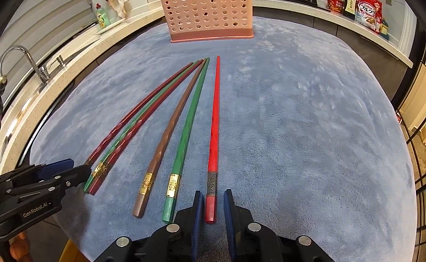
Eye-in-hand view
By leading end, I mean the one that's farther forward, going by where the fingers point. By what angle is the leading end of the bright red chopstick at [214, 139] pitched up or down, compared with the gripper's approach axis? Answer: Up by 45 degrees
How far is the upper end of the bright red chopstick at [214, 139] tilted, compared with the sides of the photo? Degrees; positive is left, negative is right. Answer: -3
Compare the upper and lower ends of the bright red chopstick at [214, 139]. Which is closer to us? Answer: Lower
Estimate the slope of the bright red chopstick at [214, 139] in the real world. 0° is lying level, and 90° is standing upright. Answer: 1 degree
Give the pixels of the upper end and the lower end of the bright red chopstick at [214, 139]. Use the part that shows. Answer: [218, 56] and [209, 223]
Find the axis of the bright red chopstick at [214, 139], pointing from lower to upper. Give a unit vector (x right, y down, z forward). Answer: [0.05, -0.78, 0.63]
